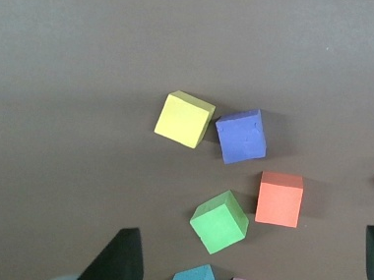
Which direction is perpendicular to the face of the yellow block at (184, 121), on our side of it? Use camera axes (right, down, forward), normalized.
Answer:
(-0.25, 0.20, -0.95)
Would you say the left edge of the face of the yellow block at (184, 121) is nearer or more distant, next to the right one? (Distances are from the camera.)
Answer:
More distant
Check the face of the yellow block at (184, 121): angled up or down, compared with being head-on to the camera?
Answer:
Down
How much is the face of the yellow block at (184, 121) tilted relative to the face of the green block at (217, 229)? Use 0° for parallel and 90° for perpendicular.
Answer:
1 degree
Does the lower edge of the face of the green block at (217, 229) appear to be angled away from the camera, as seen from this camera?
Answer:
Yes
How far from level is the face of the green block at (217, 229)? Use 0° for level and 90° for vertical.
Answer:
1 degree
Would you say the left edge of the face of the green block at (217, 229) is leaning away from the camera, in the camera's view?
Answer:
Yes
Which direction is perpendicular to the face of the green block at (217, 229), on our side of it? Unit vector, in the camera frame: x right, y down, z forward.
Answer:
(-0.26, 0.20, -0.95)
